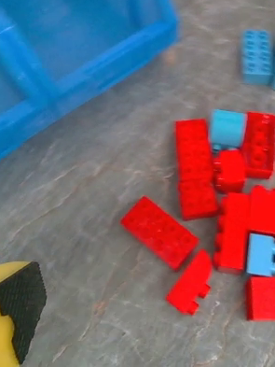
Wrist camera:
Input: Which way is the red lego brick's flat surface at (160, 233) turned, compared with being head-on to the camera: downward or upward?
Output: Up.
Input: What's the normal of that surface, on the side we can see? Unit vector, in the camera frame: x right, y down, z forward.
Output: (-0.11, -0.37, -0.92)
